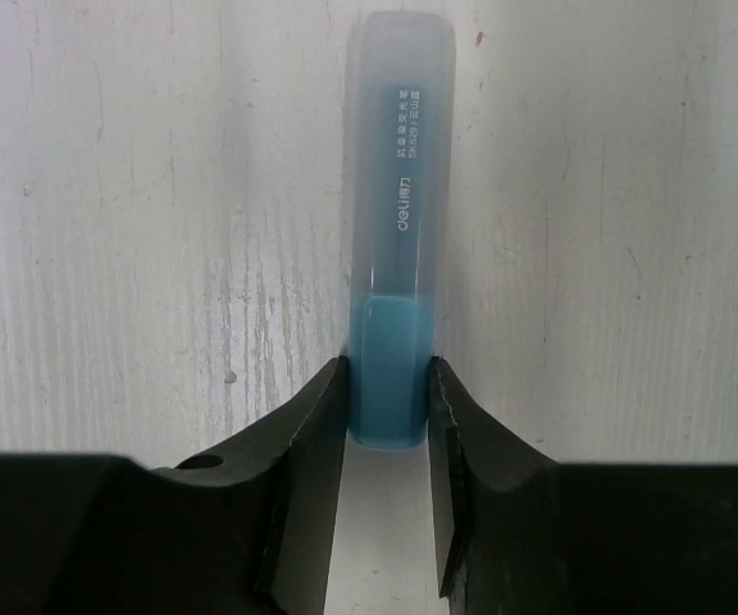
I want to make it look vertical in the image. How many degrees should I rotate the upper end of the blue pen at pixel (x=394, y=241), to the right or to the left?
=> turn it to the left by 3 deg
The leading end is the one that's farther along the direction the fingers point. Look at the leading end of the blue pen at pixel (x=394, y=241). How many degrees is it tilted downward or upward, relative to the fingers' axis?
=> upward by 42 deg
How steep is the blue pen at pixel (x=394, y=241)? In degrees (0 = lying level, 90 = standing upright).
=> 5 deg
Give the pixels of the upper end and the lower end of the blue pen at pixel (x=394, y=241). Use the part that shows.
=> (x=404, y=12) and (x=385, y=447)
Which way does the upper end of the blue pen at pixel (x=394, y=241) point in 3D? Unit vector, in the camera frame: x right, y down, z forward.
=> (0.04, -1.00, -0.03)
